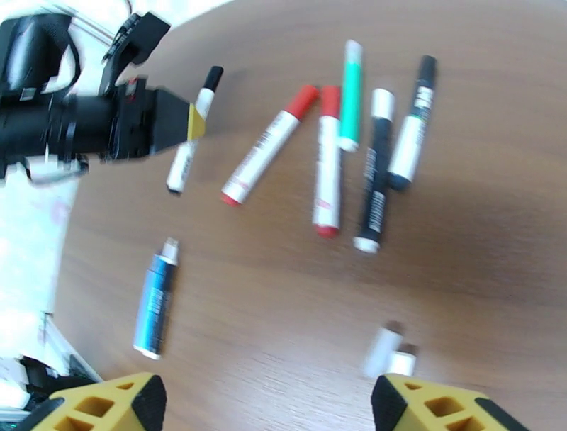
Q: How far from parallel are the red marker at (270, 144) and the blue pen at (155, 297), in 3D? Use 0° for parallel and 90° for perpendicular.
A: 28 degrees
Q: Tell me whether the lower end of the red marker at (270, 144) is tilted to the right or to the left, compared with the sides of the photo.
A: left
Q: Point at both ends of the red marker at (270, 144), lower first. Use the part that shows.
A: (227, 204) and (314, 86)
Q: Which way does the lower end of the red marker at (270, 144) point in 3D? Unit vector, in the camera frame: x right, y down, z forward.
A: x=-0.58, y=0.81, z=0.09
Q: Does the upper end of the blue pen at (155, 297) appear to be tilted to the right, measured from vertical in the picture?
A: yes
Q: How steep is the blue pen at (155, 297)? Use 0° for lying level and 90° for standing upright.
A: 1 degree
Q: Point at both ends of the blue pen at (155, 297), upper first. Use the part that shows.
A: (169, 238) and (145, 357)
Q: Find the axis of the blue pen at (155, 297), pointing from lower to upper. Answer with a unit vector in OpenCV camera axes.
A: x=0.23, y=-0.95, z=0.20
